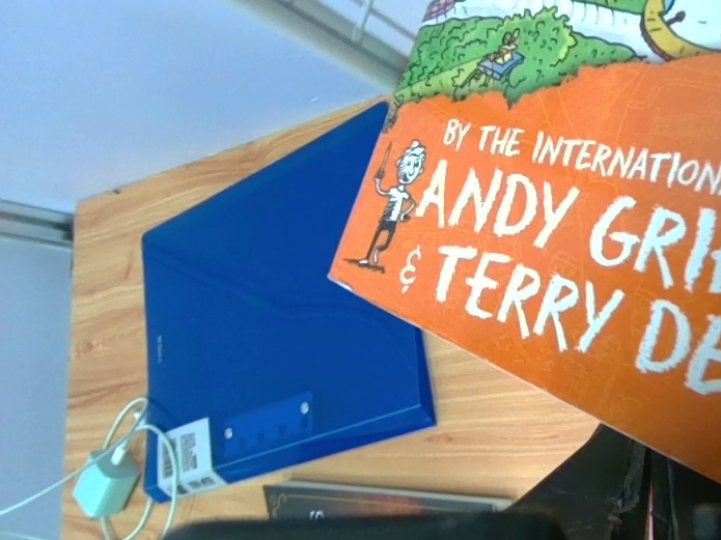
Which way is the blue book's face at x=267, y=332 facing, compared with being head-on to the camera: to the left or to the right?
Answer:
To the left
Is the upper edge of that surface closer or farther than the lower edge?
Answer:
Farther
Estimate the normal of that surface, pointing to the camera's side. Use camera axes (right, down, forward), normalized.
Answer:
[-0.74, -0.20, -0.64]
